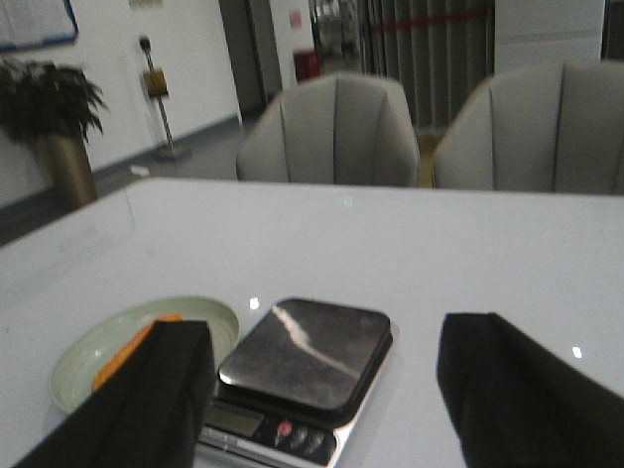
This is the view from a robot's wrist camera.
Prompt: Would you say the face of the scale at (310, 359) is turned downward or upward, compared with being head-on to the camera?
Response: Upward.

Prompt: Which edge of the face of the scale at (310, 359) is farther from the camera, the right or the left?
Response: The left edge.

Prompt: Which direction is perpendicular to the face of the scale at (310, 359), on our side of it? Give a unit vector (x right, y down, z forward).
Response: (-0.15, -0.89, -0.43)

